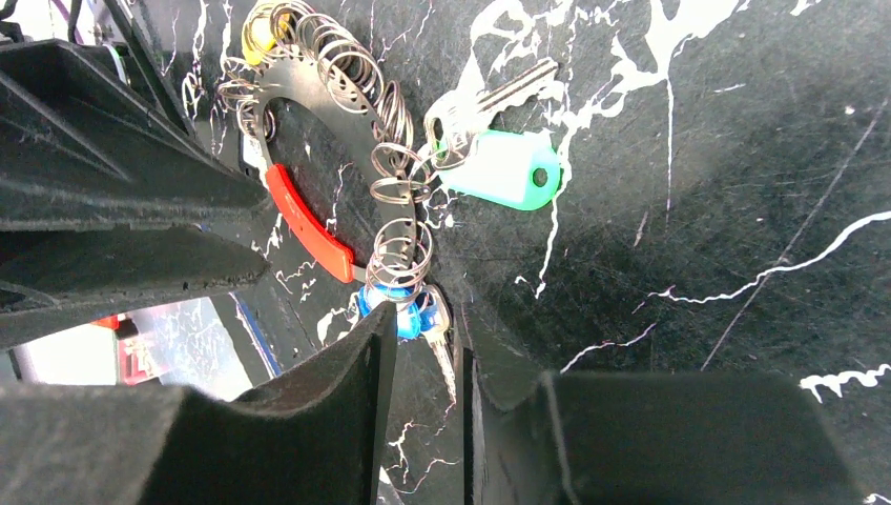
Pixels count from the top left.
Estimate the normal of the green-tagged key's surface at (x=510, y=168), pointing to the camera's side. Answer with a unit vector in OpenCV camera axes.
(-0.60, 0.15, -0.78)
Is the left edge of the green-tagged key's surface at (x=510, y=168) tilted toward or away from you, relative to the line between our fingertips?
Away.
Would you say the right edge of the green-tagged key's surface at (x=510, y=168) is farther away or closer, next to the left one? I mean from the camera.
Closer.
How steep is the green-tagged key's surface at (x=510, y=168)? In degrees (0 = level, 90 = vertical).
9 degrees.
